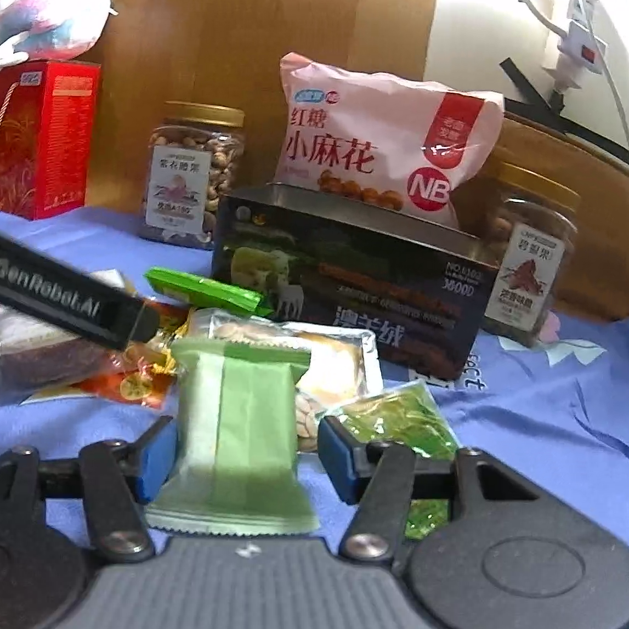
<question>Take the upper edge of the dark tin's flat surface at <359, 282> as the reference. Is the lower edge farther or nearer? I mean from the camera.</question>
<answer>farther</answer>
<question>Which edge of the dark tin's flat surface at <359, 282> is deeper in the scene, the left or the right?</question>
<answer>left</answer>
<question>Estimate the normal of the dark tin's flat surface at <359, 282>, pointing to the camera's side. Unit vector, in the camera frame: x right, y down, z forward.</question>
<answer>[-0.27, 0.34, -0.90]</answer>
